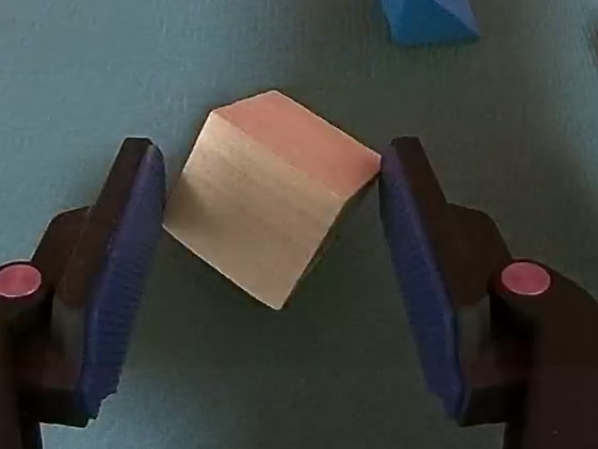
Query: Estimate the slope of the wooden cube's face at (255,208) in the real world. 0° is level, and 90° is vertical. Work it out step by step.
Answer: Normal (right, down, forward): [-0.37, 0.32, -0.87]
Up: [0.05, -0.39, -0.92]
Result: 49 degrees
